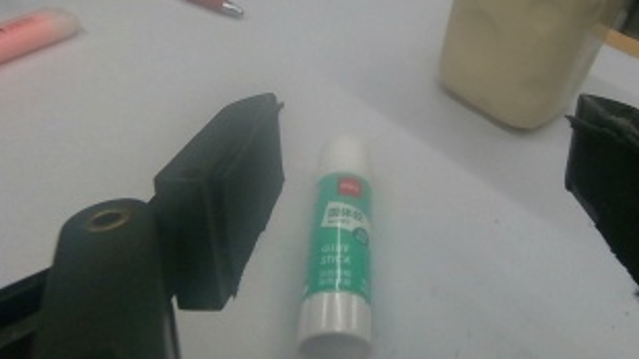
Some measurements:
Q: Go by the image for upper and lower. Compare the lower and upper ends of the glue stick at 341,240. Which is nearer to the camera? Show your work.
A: Ends: lower 333,358; upper 348,137
Axis, upper to lower (right, down, forward): (-0.09, 0.76, -0.64)
Result: lower
